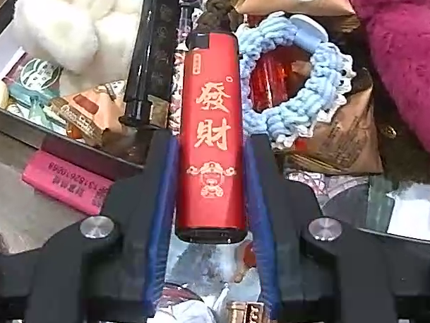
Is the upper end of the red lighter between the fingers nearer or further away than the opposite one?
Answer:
further away
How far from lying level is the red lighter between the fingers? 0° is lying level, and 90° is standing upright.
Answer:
1 deg
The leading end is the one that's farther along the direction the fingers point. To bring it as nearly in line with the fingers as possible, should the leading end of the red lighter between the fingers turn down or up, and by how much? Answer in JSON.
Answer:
{"turn": "down", "degrees": 34}
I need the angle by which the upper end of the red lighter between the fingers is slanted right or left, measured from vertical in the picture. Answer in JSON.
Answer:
{"direction": "left", "degrees": 1}
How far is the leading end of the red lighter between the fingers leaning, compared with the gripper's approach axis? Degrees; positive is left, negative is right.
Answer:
1
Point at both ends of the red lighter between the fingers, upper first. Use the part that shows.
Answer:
<209, 32> and <211, 243>
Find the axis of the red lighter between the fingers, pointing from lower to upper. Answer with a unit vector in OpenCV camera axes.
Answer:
[-0.02, -0.91, 0.40]
